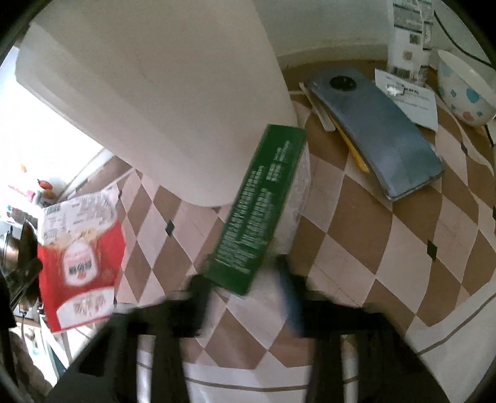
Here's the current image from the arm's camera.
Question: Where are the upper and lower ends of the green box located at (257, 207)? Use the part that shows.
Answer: (290, 124) and (224, 289)

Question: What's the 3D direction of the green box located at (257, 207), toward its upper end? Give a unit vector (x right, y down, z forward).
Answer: (0.37, -0.90, 0.21)

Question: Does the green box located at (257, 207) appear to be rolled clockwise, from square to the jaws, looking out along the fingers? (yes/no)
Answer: Yes

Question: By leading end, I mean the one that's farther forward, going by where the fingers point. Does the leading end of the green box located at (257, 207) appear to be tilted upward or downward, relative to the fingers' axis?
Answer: Upward

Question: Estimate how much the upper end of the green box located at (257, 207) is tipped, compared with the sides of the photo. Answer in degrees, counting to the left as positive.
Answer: -22

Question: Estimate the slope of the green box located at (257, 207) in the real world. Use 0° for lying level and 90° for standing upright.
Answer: 1°

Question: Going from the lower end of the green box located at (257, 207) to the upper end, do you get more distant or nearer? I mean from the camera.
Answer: More distant

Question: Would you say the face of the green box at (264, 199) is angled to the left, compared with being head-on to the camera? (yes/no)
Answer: Yes

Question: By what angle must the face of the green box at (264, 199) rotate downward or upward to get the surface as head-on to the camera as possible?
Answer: Turn it 19° downward

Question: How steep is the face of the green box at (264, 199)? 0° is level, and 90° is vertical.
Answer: 5°

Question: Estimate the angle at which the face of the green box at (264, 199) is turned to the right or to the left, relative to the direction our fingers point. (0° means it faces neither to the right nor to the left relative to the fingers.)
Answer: 19° to the left

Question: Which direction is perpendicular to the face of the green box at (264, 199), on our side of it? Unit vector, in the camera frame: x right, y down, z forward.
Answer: (-0.28, -0.31, -0.91)

